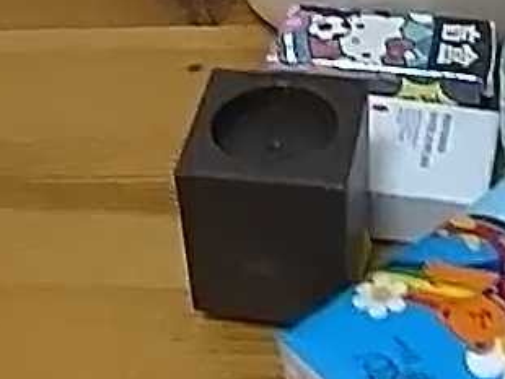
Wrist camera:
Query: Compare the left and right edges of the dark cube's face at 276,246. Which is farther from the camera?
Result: Left.
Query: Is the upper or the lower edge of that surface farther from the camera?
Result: Lower.
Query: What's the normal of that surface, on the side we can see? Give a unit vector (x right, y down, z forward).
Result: x=-0.24, y=0.69, z=-0.68
